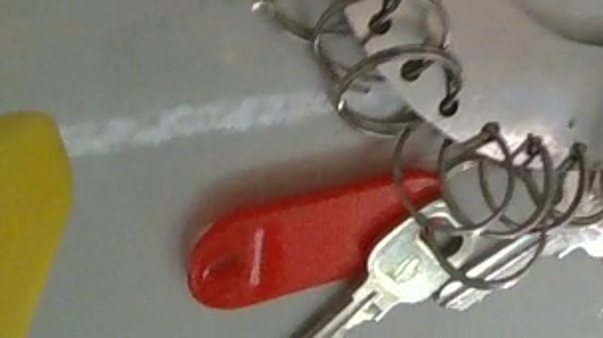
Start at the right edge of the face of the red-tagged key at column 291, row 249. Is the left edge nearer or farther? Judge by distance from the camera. Nearer.
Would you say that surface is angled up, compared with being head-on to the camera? No.
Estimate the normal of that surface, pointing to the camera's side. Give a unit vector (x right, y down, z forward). (0.32, 0.58, -0.75)
